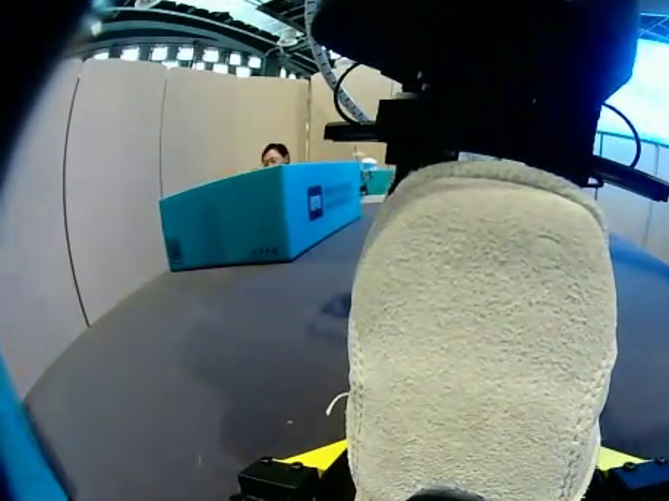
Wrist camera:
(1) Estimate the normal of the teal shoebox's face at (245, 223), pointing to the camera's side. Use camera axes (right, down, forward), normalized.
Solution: (-0.34, 0.31, -0.89)
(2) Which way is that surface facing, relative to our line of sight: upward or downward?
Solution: Downward
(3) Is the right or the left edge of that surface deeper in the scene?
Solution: The left edge
